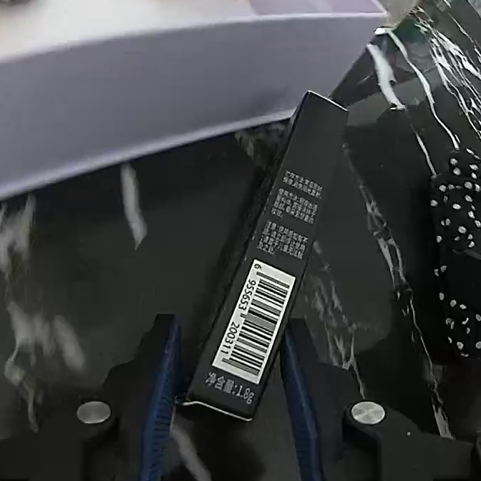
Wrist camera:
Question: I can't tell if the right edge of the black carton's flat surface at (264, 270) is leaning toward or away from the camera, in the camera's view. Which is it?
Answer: Away from the camera

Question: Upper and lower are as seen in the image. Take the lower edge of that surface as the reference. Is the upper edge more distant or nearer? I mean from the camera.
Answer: More distant

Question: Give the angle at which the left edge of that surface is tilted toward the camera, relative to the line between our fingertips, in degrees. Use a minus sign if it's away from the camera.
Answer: 11

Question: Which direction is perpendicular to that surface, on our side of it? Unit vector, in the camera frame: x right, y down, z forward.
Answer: (0.23, -0.46, -0.86)

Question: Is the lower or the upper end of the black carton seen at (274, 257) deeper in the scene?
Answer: The upper end

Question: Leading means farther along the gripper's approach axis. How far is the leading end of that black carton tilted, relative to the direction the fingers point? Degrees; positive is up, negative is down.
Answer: 39

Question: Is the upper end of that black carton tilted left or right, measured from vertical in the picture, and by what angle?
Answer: Right by 19°

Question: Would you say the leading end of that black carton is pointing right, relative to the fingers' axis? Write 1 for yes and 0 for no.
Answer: 1

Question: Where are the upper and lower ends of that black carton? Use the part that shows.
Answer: (325, 96) and (217, 415)

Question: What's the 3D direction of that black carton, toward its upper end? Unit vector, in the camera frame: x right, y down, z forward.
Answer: (0.32, -0.80, 0.52)

